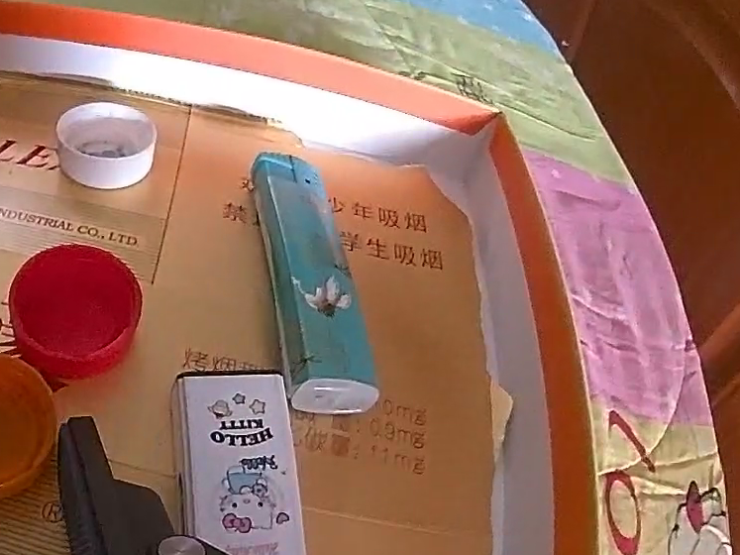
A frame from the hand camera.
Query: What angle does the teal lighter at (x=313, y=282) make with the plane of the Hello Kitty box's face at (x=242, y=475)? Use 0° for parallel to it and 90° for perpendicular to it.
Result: 7°.
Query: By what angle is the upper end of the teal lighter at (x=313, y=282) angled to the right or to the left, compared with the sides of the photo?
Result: 11° to the left.
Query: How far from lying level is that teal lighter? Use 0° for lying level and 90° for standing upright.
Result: 5°.
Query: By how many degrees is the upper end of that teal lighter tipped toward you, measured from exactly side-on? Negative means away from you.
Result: -43
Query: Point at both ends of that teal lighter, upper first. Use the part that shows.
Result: (x=282, y=148) and (x=333, y=419)
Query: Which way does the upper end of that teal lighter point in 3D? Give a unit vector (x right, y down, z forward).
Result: (-0.21, -0.73, 0.65)
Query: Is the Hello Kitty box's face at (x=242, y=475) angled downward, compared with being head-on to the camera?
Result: No.
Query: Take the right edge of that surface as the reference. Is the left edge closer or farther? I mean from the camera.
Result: Closer.
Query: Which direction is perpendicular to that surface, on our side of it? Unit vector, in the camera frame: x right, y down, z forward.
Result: (0.40, -0.57, -0.72)
